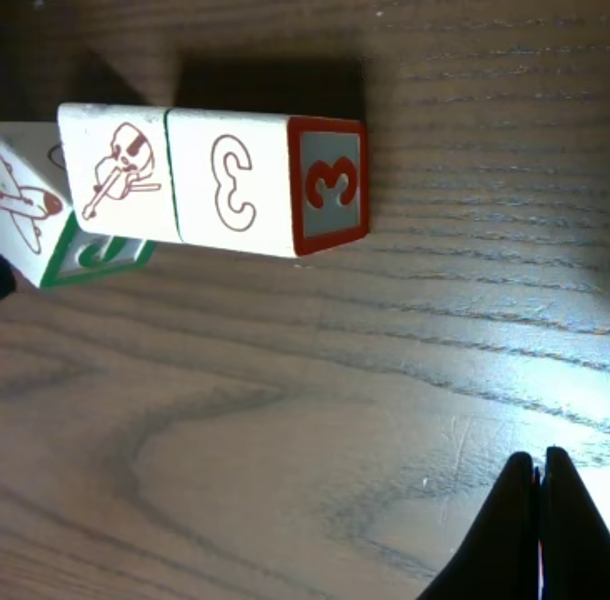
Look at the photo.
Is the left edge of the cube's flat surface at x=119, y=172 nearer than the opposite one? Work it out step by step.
Normal (right, down, forward): x=-0.59, y=0.26, z=-0.76
Result: No
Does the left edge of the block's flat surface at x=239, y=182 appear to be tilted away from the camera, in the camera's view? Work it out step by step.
Normal (right, down, forward): x=-0.59, y=0.25, z=-0.77
Result: Yes
